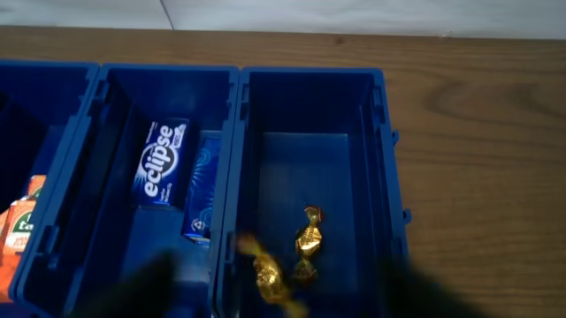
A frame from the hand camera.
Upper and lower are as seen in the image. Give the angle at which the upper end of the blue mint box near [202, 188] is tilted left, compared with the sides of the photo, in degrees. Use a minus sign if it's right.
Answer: -9
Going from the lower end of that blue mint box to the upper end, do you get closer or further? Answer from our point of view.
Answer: Further.
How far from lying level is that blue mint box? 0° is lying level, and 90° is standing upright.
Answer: 3°.
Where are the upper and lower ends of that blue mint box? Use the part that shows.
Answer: [210, 136] and [193, 242]
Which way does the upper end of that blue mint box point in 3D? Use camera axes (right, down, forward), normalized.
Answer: [0.05, -0.92, 0.39]
